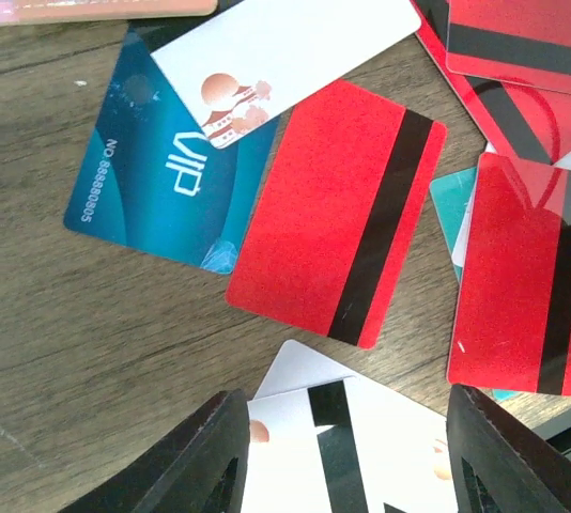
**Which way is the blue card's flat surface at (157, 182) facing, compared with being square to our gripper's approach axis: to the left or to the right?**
Right.

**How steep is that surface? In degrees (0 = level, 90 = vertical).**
1 degree.

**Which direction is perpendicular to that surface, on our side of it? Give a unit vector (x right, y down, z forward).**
[0.04, -0.02, -1.00]

